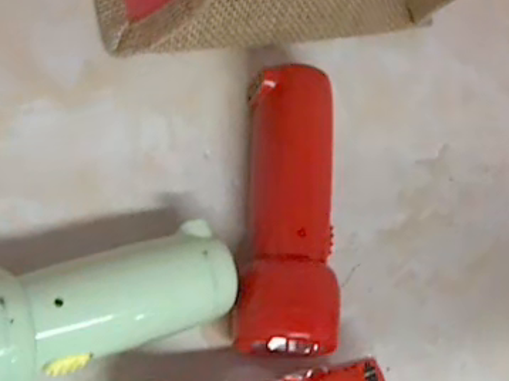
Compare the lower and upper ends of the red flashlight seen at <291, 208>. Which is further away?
upper
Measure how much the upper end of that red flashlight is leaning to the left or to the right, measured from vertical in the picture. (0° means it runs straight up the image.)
right by 1 deg
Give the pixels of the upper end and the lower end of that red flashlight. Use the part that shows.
<293, 64> and <289, 354>
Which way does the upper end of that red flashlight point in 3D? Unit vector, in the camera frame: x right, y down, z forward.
(0.03, -0.93, 0.36)
